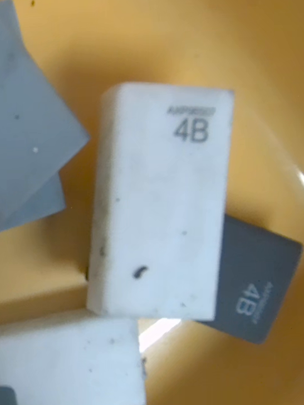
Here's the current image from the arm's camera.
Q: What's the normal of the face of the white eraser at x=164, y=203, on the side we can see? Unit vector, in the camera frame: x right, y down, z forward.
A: x=0.44, y=0.03, z=-0.90
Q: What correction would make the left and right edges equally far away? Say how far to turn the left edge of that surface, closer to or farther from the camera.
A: turn it farther from the camera by 27°
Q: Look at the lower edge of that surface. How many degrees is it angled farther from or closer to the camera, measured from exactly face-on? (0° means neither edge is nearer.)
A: farther from the camera by 2°
